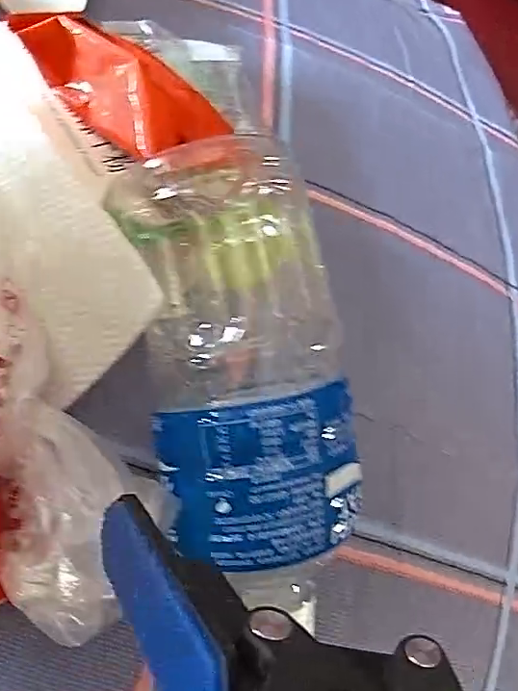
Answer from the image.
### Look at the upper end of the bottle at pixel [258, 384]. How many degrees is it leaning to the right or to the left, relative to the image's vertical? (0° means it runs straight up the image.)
7° to the left.

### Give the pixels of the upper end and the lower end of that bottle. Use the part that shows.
[206, 139] and [269, 634]

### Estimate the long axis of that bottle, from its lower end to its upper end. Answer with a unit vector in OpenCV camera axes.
x=-0.16, y=-0.99, z=0.03

